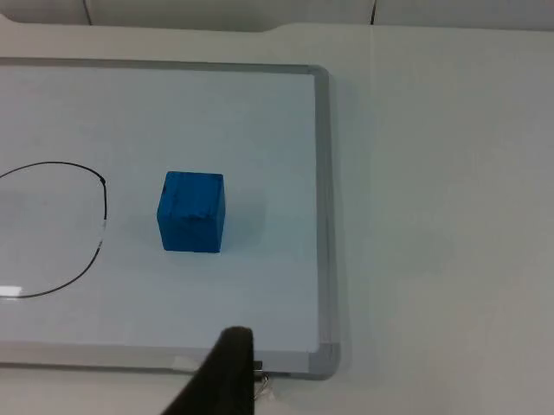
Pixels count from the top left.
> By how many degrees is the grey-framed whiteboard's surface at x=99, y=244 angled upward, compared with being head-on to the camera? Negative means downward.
38
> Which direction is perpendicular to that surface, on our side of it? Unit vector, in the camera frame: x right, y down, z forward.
[0.00, -0.65, -0.76]
